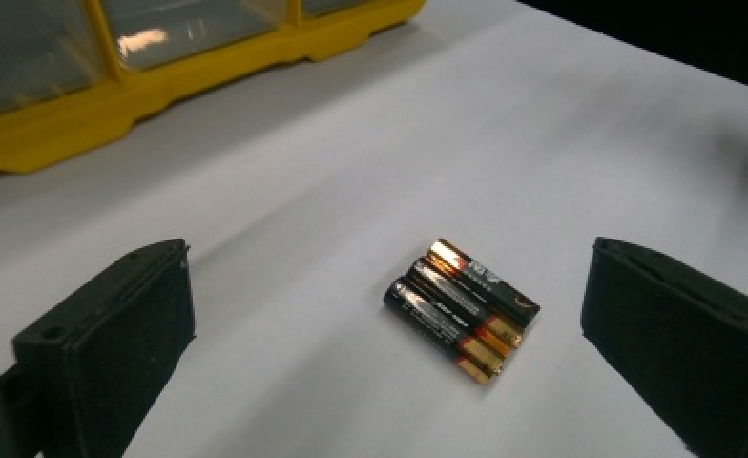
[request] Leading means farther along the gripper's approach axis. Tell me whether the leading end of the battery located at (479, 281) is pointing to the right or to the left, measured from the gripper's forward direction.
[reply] left
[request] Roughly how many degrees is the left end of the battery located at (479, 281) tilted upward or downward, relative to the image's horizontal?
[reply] up by 37 deg
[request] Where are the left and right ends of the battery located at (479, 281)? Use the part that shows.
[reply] (431, 245) and (531, 319)
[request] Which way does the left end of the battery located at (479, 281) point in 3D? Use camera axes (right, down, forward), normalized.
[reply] (-0.77, -0.59, 0.25)
